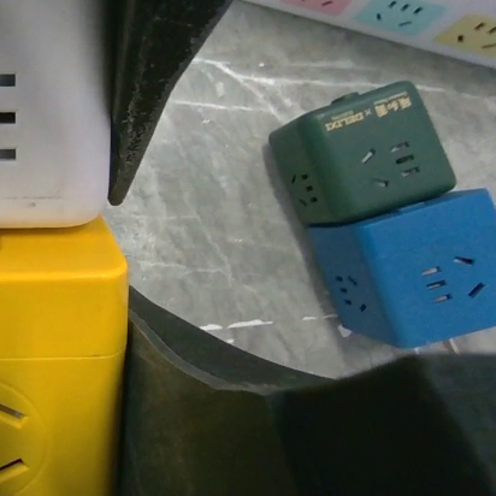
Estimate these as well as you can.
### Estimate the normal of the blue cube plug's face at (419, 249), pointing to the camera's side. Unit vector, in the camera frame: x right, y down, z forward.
x=0.27, y=0.00, z=-0.96

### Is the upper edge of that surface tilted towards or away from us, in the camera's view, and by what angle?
0°

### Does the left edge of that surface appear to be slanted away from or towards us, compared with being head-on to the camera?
towards

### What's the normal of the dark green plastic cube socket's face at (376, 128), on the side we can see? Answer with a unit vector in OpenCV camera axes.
x=0.27, y=0.02, z=-0.96

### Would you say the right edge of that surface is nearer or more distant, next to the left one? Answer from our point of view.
more distant

